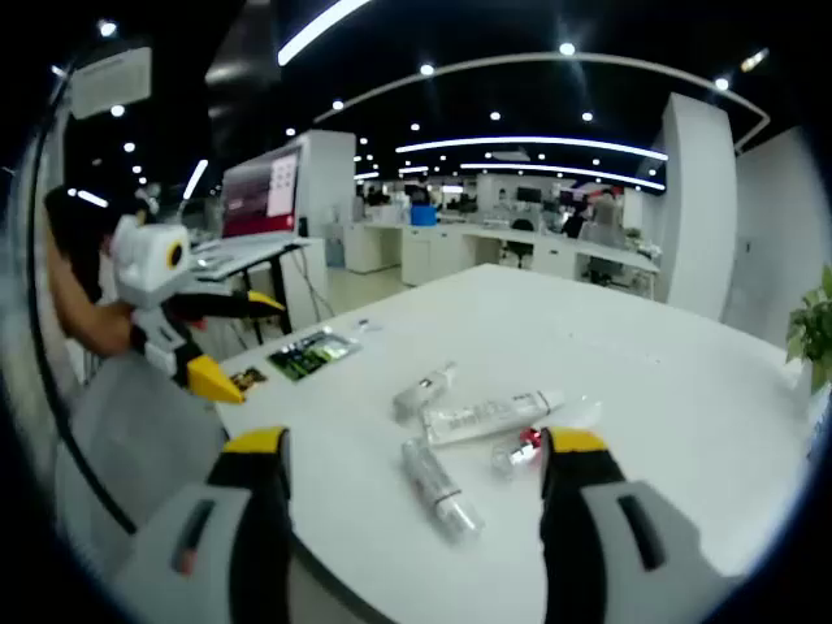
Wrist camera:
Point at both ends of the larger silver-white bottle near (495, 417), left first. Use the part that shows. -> (425, 429) and (563, 399)
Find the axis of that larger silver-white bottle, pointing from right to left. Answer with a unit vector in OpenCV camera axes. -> x=-0.99, y=0.15, z=0.00
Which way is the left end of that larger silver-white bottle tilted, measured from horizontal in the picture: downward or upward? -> Downward
